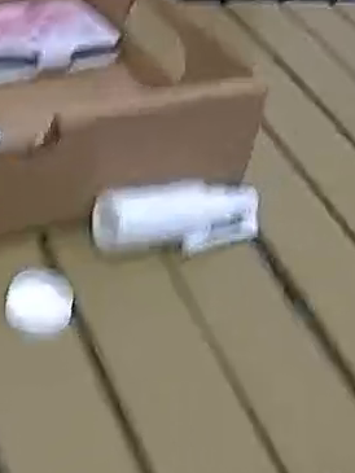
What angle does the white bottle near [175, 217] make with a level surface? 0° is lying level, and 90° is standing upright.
8°
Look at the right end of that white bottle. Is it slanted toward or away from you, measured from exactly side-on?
away
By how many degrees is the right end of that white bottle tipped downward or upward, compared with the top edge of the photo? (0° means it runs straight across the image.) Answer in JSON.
{"direction": "up", "degrees": 4}
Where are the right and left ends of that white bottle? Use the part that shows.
[259, 211] and [90, 224]
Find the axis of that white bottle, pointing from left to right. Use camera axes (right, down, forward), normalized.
x=0.82, y=-0.07, z=0.57
